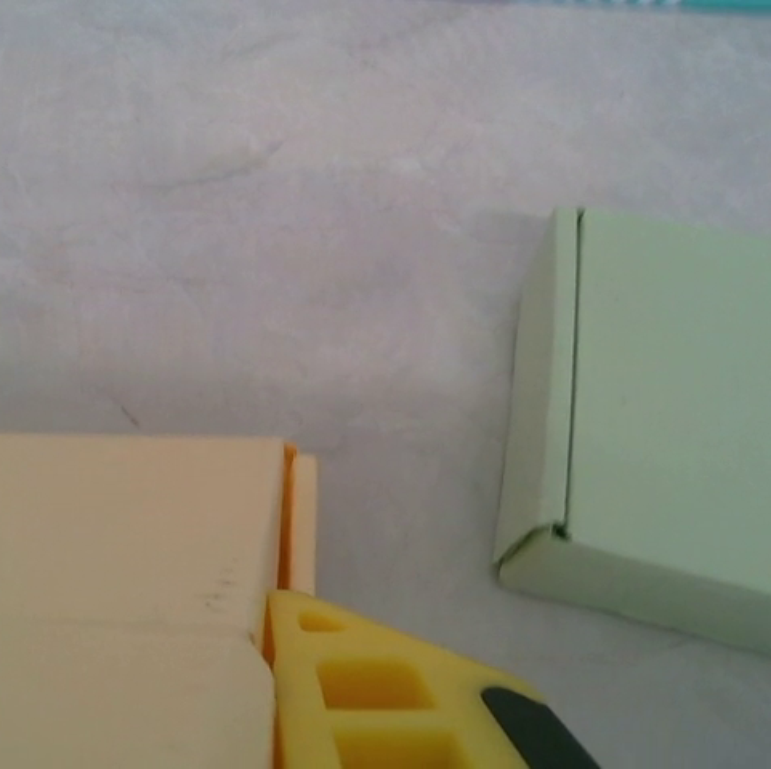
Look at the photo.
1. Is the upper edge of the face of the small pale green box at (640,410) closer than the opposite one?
No.
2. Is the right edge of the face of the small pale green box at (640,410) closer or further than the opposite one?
Further.
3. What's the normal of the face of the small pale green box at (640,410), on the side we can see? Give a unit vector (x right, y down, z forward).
[0.09, -0.50, -0.86]
